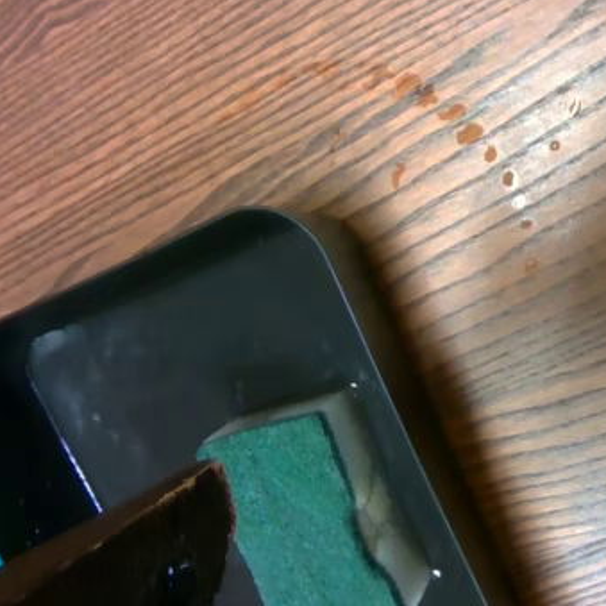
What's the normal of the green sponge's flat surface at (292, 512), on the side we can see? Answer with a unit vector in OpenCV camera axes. x=-0.46, y=0.24, z=-0.85
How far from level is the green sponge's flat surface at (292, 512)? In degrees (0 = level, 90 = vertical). 0 degrees.
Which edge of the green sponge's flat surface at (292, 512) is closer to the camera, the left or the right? Right.
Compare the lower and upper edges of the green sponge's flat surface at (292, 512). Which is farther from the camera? Lower.
